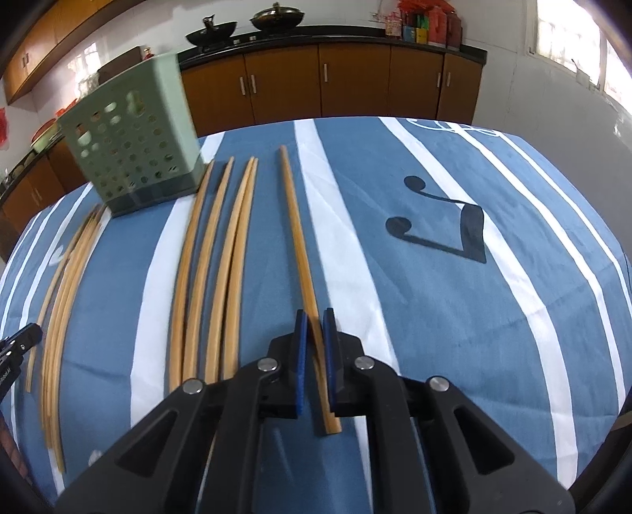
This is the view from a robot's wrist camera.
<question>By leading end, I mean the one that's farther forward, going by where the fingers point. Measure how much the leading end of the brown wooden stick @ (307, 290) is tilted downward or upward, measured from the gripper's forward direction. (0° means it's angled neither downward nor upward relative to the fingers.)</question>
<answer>up by 37°</answer>
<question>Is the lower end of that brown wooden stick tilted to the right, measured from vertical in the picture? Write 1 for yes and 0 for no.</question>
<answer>1</answer>
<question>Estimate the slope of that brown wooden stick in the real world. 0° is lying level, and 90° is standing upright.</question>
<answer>0°</answer>
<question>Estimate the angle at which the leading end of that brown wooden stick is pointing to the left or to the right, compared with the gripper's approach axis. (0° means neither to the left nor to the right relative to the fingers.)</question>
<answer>left by 12°</answer>
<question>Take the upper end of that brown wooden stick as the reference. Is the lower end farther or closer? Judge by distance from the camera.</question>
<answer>closer</answer>
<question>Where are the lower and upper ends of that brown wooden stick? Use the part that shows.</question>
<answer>(333, 433) and (283, 145)</answer>
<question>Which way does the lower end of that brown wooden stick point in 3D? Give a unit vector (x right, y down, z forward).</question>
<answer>[0.17, 0.77, -0.61]</answer>
